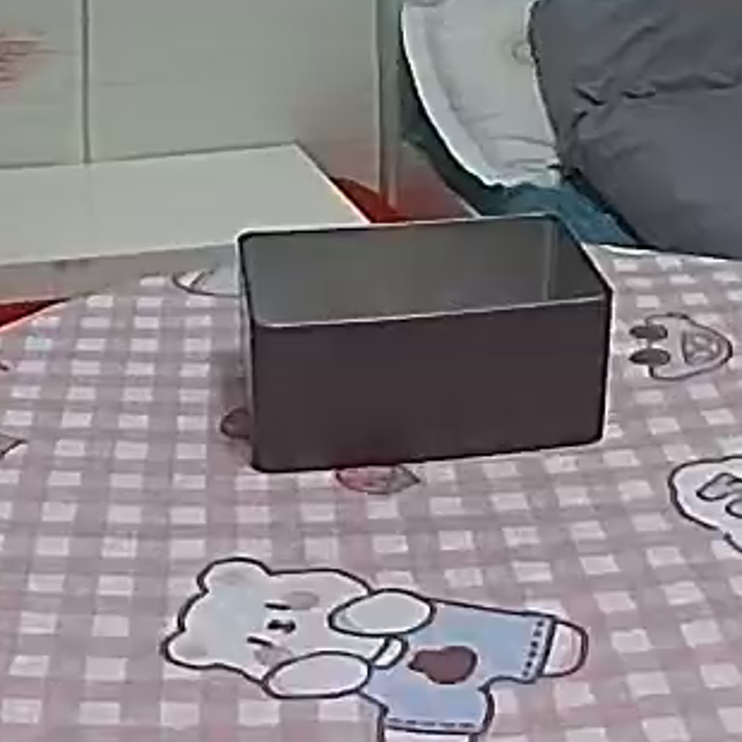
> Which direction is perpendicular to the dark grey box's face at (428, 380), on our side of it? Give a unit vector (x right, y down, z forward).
x=0.13, y=0.47, z=-0.88
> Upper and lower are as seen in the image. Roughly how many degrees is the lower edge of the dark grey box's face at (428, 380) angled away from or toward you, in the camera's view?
away from me by 28 deg
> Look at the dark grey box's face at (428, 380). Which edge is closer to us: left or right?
the left edge
